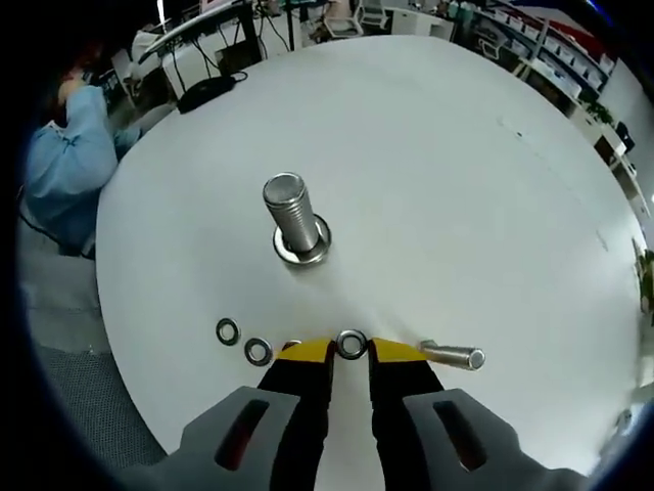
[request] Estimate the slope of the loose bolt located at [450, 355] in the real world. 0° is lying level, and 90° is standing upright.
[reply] 86°
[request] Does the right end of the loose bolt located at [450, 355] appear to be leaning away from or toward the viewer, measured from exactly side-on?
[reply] toward
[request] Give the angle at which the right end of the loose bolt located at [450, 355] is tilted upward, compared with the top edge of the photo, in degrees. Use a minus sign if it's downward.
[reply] -13
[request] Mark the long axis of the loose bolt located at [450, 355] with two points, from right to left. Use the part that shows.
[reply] [484, 362] and [417, 347]
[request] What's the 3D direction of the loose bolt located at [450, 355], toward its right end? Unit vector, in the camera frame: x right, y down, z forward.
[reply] [-0.03, -0.34, -0.94]
